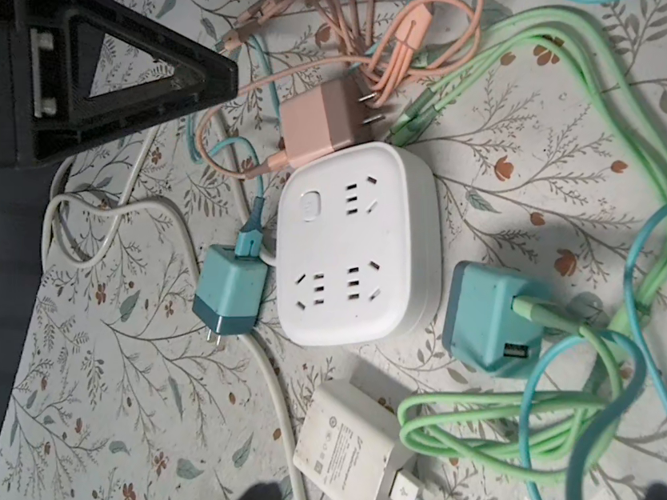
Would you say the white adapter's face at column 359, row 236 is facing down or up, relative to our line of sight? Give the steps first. Normal (right, down, forward): (-0.71, -0.11, -0.70)
Result: up
